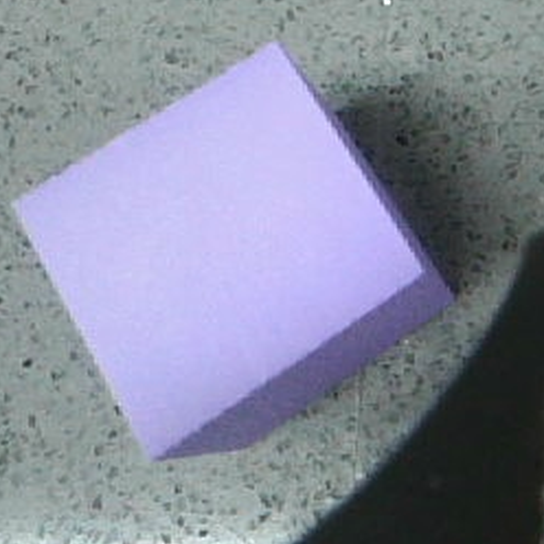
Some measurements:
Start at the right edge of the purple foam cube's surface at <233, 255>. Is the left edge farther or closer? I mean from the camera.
farther
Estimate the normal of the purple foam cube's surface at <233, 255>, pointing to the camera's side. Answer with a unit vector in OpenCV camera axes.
[-0.25, -0.10, -0.96]
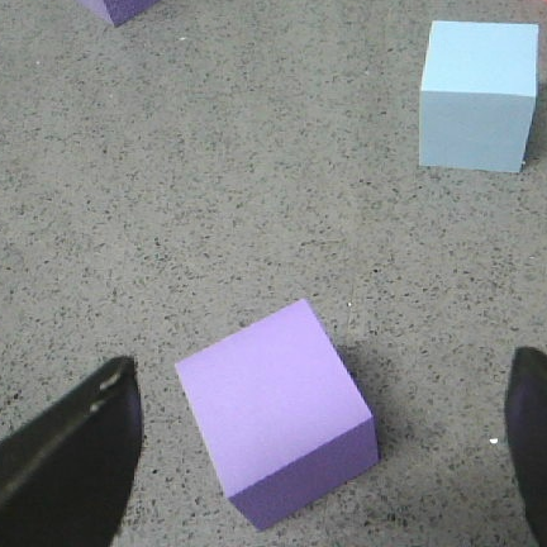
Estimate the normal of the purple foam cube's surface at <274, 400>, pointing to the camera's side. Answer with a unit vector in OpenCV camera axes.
[-0.16, -0.51, -0.84]
